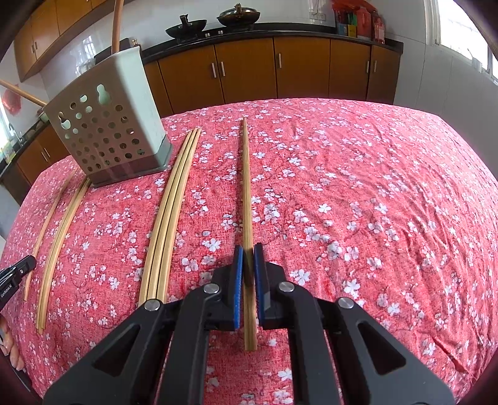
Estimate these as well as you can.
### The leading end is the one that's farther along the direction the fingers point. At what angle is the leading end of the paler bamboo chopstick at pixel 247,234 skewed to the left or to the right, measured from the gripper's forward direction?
to the left by 1 deg

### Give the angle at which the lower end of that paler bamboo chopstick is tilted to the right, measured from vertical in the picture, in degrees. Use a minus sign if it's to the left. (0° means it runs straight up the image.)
1

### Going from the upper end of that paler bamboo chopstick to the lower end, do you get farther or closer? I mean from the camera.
closer

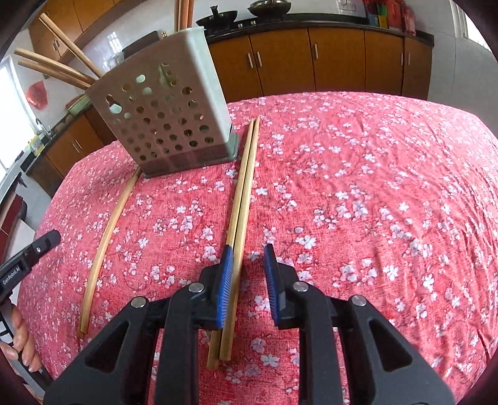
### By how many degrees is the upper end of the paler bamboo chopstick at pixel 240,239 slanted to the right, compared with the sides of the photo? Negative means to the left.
8

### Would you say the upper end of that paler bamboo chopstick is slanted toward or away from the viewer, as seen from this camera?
away from the viewer

